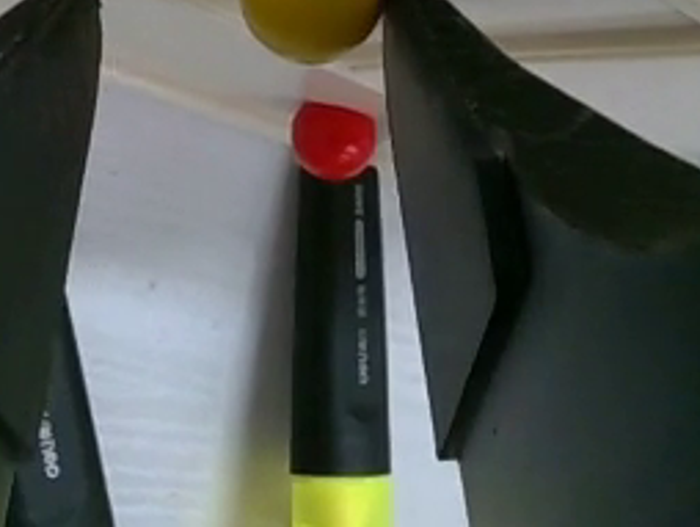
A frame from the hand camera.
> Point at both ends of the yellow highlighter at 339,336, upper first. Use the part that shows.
335,167 and 343,525
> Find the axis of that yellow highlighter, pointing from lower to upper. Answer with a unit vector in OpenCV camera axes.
(-0.02, -1.00, 0.09)
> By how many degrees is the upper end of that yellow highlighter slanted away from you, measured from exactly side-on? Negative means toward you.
2
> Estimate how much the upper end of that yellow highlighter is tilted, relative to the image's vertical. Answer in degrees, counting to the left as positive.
1
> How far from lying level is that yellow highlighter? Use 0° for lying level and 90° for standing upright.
10 deg.
